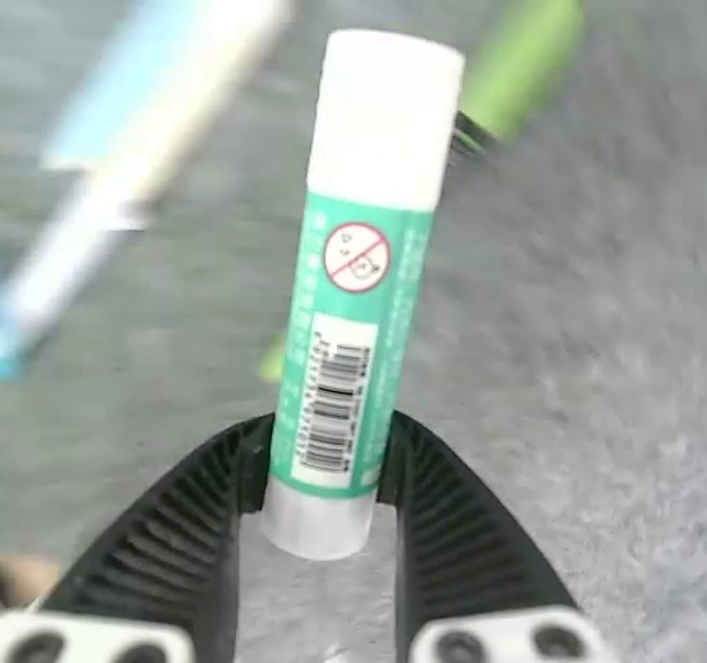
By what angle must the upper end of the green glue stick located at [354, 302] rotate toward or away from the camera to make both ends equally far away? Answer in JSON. {"turn": "away", "degrees": 21}
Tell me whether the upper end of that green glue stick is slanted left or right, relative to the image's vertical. right
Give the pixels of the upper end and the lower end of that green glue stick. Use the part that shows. [396, 33] and [314, 559]
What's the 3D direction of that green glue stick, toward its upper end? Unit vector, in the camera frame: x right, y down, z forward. x=0.15, y=-0.93, z=-0.34
